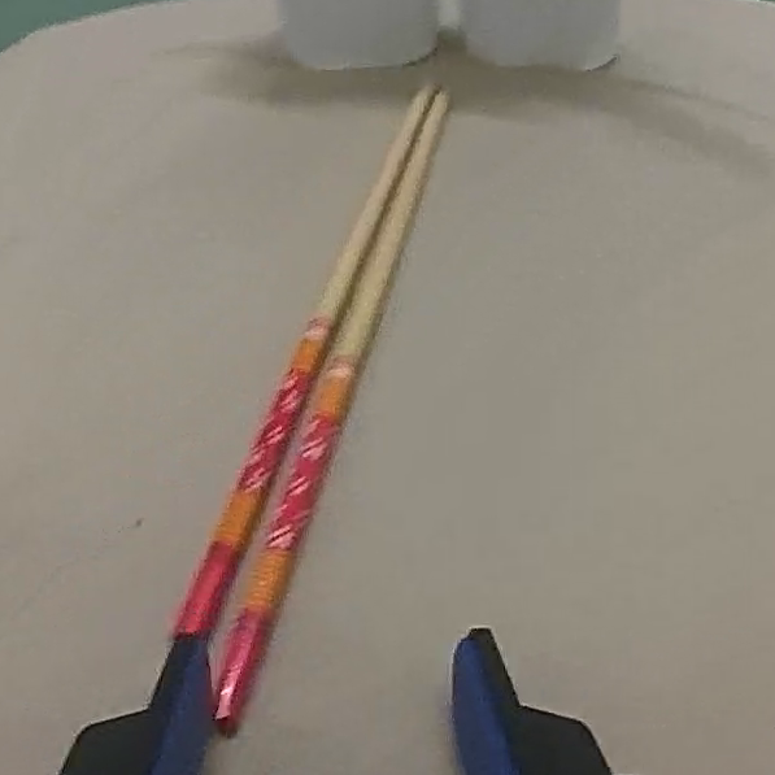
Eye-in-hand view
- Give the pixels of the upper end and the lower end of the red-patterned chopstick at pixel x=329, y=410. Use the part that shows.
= x=445, y=92 and x=215, y=730
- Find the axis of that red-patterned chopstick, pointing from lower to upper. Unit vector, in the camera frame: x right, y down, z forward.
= x=0.21, y=-0.70, z=0.68
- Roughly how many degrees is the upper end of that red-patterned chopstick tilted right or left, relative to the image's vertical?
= 20° right
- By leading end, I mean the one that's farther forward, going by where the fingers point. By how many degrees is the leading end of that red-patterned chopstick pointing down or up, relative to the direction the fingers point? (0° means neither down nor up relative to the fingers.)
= 36° up
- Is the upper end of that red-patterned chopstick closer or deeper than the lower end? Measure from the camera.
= deeper
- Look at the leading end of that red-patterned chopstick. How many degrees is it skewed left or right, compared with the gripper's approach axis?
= 18° right
